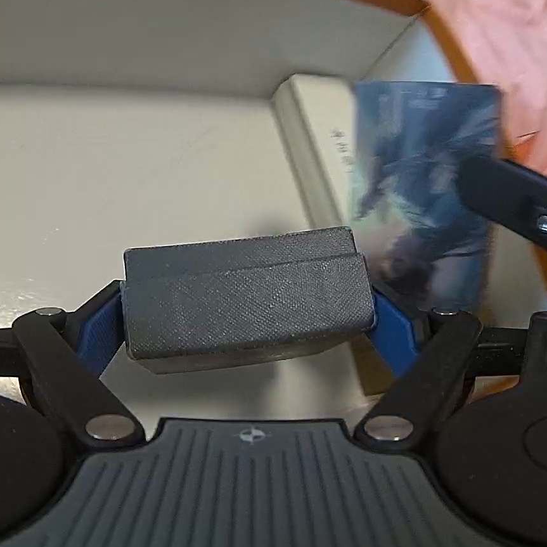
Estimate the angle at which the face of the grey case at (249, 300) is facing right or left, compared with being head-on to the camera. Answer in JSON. {"direction": "none", "degrees": 0}
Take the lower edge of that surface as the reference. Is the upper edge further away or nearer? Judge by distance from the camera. further away
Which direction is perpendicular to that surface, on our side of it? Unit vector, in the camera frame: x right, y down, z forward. x=0.05, y=-0.27, z=-0.96
